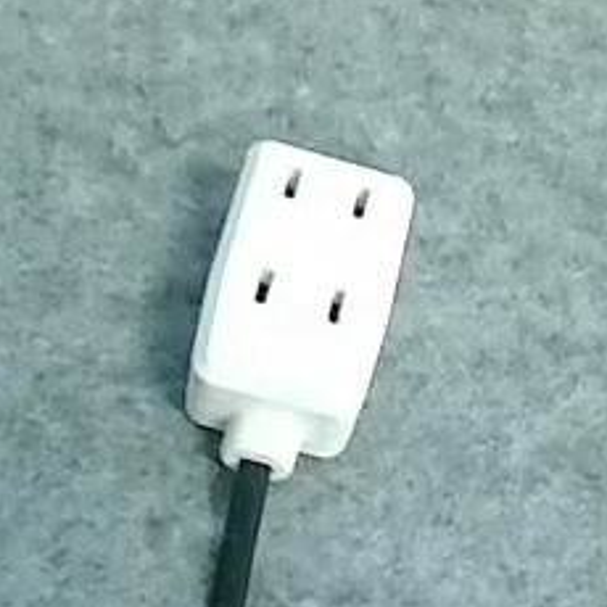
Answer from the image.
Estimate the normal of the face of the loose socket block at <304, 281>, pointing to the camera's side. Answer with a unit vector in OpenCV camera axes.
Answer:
(0.15, -0.54, -0.83)
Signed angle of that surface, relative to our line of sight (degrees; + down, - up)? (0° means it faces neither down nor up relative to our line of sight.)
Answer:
-34
